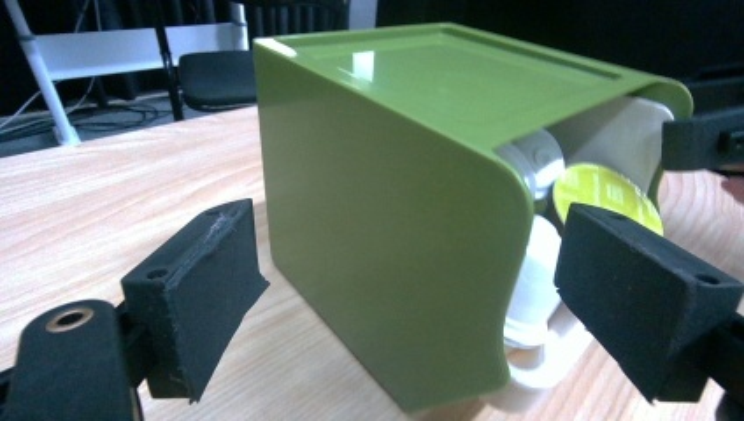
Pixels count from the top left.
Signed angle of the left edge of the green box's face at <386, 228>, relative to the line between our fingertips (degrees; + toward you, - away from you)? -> -45
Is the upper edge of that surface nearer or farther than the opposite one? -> nearer
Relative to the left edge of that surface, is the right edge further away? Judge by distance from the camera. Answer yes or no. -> no
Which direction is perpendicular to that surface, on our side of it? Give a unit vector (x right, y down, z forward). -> (-0.71, 0.34, -0.62)
